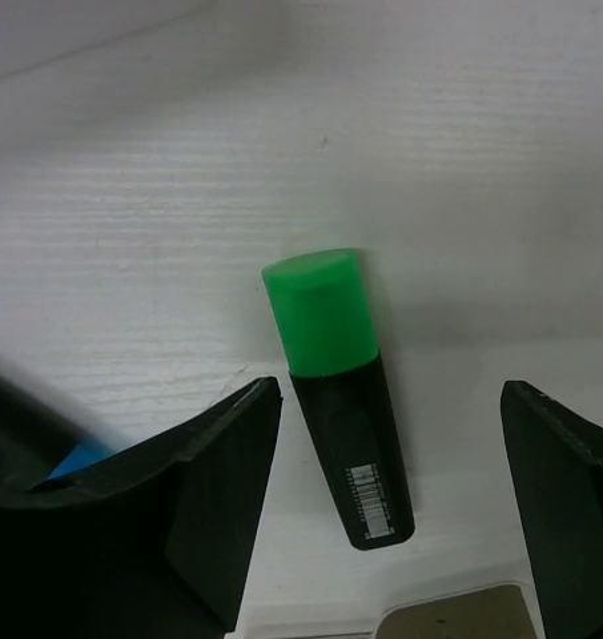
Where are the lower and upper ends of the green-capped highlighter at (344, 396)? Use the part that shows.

(386, 547) and (304, 255)

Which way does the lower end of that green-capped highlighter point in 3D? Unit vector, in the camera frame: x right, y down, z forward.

x=0.26, y=0.89, z=0.36

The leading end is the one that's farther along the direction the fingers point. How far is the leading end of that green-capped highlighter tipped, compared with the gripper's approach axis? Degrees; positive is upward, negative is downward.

65

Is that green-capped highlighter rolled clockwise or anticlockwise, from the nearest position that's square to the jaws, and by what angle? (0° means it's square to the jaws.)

12° anticlockwise

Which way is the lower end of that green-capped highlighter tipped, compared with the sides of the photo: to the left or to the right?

to the right

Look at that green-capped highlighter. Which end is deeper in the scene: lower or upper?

the lower end

